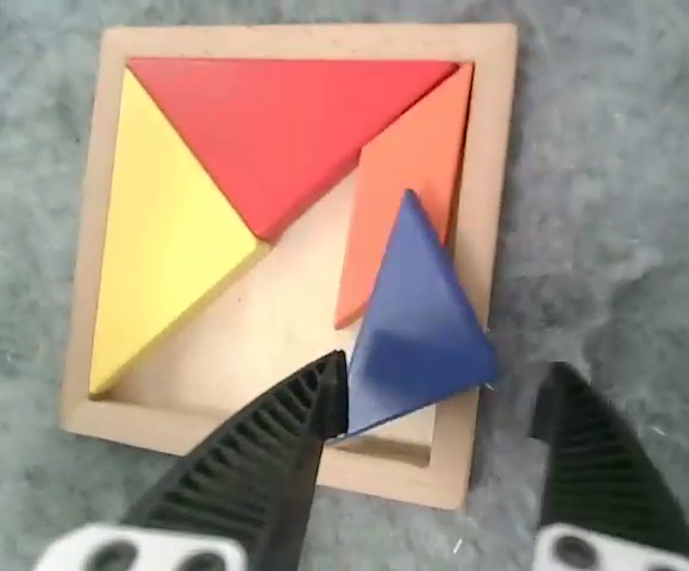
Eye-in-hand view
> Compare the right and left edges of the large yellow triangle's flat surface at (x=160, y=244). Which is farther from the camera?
Left.
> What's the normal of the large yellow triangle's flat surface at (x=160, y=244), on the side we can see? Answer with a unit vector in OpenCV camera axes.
[-0.33, -0.03, -0.94]
